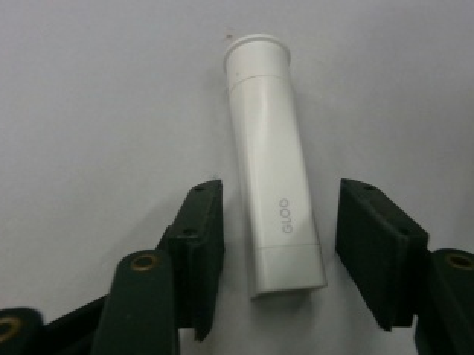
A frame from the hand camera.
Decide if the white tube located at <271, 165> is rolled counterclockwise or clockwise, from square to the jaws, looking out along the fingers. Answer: Counterclockwise.
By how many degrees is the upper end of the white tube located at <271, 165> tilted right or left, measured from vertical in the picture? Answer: Left by 10°.
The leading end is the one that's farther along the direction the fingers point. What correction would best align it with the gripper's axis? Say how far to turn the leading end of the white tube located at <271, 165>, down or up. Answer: Turn it down by 49°.
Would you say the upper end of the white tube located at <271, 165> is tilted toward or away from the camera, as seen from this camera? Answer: Away from the camera.
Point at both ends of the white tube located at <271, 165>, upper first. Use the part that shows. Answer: <248, 36> and <293, 291>
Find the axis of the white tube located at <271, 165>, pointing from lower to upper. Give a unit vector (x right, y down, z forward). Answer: [-0.11, -0.90, 0.42]
